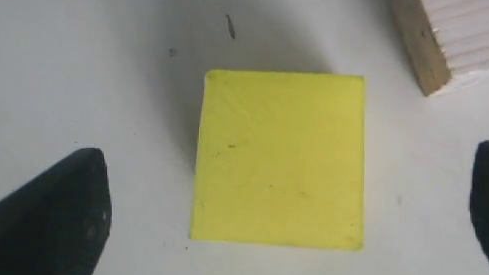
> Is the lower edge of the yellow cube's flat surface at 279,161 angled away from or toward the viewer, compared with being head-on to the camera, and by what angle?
Toward by 3°.
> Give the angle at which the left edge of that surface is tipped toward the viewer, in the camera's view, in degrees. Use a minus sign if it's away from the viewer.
-4
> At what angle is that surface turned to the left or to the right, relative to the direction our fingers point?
Left by 7°.
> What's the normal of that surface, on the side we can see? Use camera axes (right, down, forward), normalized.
[-0.14, -0.10, -0.98]
